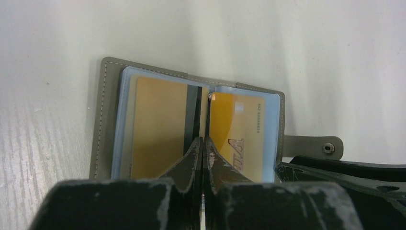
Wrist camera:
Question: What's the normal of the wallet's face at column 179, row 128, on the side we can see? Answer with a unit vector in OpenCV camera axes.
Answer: (0.48, -0.01, -0.88)

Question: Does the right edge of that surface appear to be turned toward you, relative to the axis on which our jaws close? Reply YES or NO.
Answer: NO

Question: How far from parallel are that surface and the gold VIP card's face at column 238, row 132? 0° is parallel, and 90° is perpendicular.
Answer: 1 deg

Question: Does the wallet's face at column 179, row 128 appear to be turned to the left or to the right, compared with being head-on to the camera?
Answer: to the right

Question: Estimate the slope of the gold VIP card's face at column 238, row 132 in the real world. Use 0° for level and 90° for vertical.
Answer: 2 deg

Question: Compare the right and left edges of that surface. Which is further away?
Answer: the right edge

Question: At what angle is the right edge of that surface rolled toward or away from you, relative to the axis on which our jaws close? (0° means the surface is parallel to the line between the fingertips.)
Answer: 29 deg away from me

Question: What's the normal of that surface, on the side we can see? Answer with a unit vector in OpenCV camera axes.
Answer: (0.47, 0.00, -0.88)

